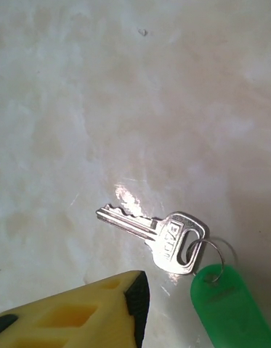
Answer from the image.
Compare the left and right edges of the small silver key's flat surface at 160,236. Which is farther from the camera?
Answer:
Left.
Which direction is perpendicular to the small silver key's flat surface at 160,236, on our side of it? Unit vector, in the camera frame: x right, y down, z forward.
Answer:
x=-0.48, y=-0.14, z=-0.86
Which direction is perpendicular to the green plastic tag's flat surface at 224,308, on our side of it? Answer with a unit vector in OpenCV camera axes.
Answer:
x=-0.41, y=-0.36, z=-0.84
